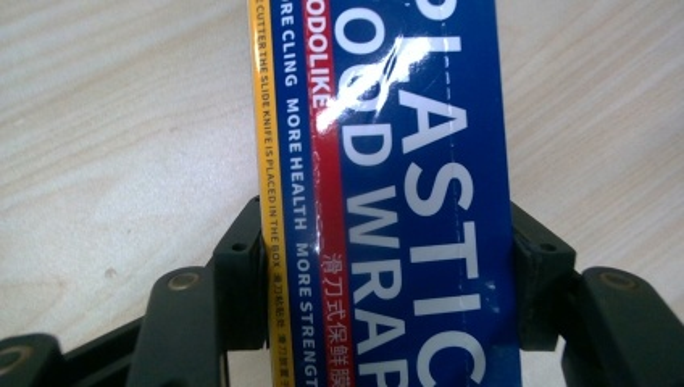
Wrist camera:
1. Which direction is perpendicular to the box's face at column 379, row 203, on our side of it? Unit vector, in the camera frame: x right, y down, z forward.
[0.03, -0.01, -1.00]
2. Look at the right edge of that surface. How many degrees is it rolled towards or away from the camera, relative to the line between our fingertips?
Away by 2 deg
